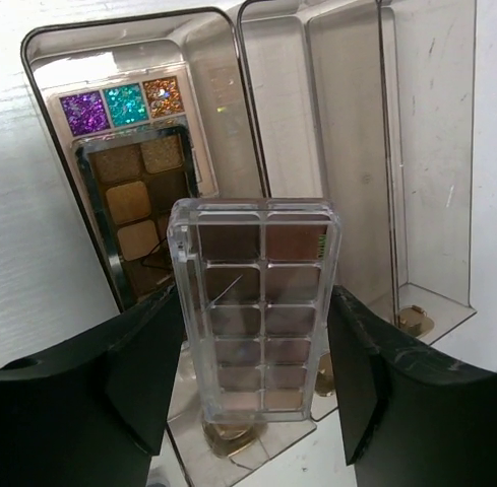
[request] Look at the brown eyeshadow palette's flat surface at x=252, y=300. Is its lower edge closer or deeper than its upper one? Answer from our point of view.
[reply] deeper
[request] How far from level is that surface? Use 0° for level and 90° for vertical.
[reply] 35°
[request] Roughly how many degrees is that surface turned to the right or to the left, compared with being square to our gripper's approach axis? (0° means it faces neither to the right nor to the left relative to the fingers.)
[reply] right by 1°
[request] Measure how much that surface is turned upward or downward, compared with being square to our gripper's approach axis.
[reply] up by 16°
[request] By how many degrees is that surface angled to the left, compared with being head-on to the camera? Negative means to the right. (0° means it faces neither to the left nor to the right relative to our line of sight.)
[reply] 2
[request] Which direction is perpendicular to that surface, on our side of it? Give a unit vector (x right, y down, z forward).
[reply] (-0.03, 0.56, -0.83)
